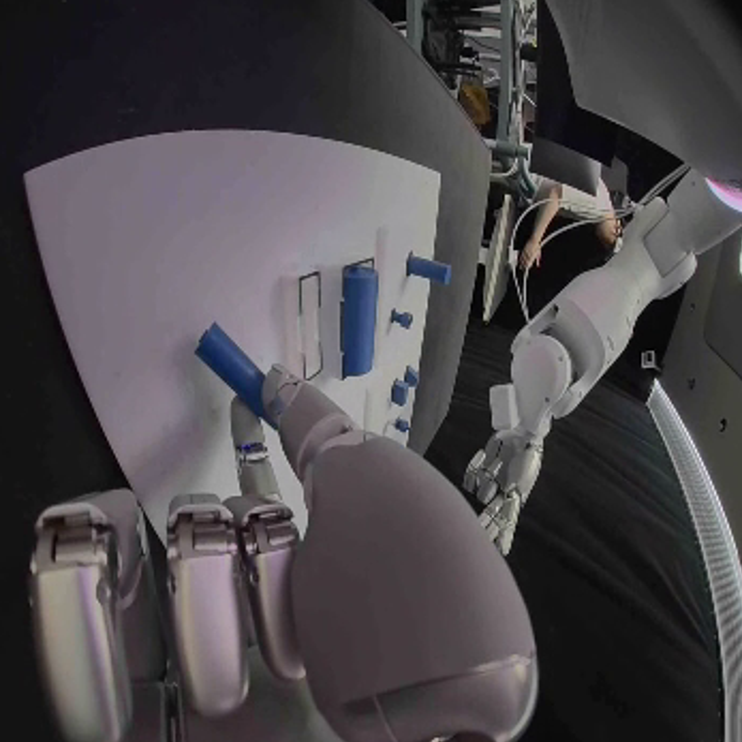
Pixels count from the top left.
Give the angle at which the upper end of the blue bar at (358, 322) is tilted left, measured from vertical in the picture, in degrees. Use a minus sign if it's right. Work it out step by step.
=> Ends: upper (360, 265); lower (356, 378)
Result: -2
